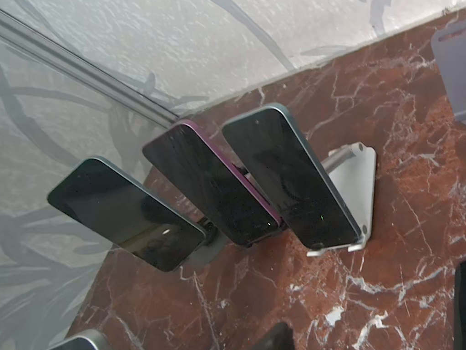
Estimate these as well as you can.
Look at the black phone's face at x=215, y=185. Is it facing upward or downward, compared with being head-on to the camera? down
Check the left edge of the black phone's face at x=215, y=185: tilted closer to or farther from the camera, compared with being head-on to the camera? farther
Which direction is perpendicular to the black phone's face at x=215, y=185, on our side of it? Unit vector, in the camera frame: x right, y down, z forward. x=-0.45, y=0.54, z=-0.71
